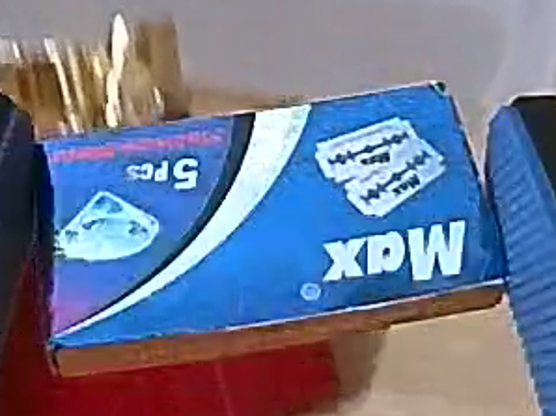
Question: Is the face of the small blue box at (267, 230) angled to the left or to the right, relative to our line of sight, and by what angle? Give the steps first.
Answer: Normal (right, down, forward): x=-0.01, y=-0.42, z=-0.91
Result: 1 degree left.

